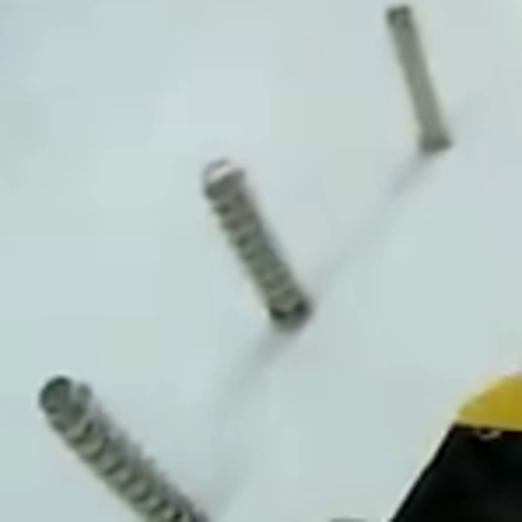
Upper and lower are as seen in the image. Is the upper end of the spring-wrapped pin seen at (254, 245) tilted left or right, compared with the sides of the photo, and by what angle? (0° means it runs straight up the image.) Left by 28 degrees
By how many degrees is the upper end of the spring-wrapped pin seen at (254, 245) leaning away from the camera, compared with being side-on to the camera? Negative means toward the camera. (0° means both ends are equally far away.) -34
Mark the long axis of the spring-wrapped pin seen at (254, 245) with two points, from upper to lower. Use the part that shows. (213, 163) and (299, 323)
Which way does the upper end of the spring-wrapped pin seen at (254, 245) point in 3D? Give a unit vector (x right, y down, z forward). x=-0.40, y=-0.72, z=-0.57
